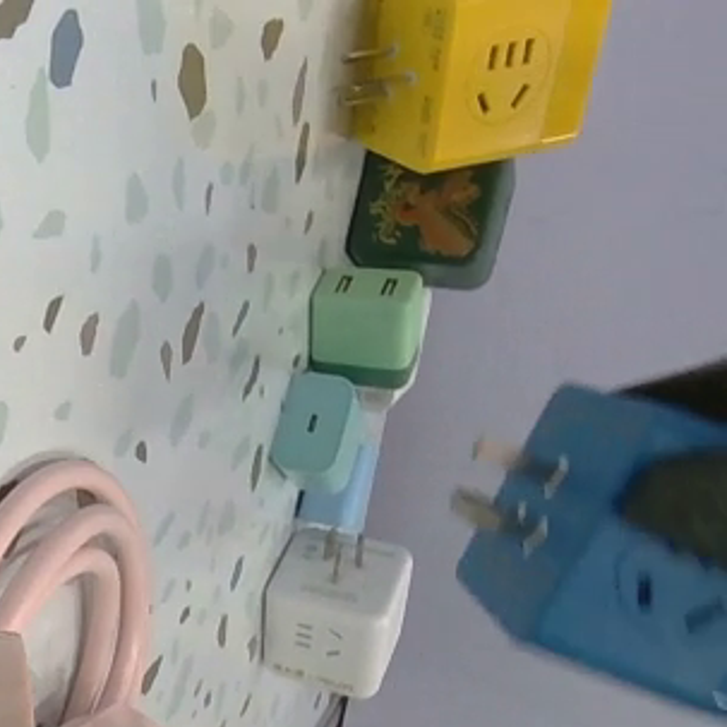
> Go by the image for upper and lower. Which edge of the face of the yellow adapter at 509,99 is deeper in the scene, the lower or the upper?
The lower edge
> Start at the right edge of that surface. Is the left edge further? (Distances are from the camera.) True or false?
False
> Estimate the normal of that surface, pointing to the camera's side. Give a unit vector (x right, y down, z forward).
x=0.47, y=0.41, z=-0.78
